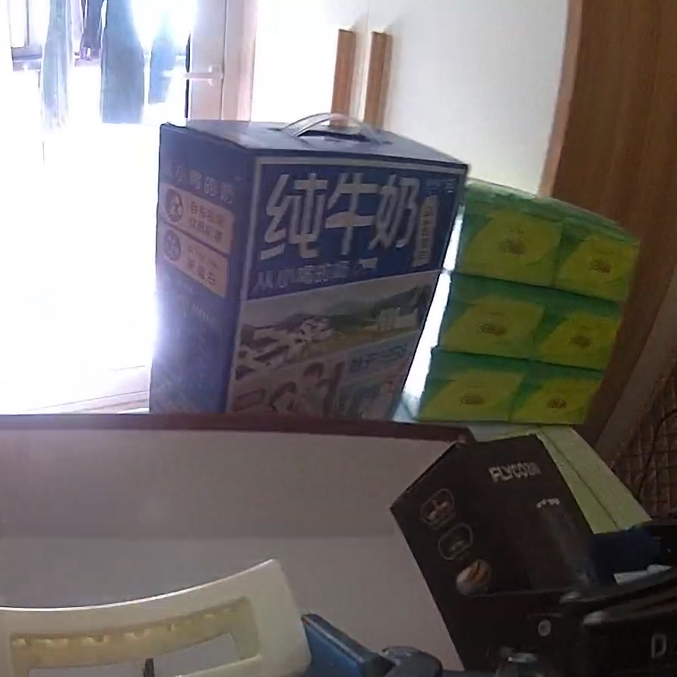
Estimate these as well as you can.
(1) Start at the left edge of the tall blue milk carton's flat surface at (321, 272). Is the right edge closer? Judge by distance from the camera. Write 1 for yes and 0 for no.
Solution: 0
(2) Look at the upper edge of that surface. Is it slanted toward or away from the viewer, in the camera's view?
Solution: toward the viewer
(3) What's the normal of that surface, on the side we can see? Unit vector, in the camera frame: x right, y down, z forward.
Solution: [0.68, 0.47, -0.56]
